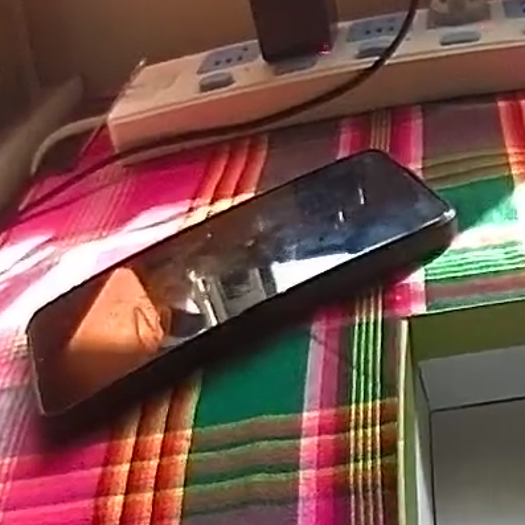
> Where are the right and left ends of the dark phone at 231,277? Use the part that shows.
443,181 and 29,390
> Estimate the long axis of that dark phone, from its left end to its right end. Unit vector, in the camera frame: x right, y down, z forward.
(0.90, -0.41, 0.14)
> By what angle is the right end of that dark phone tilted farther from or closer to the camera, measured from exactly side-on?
Farther by 6 degrees.
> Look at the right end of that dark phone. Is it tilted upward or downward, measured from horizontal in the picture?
Up.
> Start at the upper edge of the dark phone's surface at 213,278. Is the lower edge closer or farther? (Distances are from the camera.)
Closer.
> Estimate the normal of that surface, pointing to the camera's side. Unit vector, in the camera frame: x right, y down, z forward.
(-0.28, -0.80, -0.54)
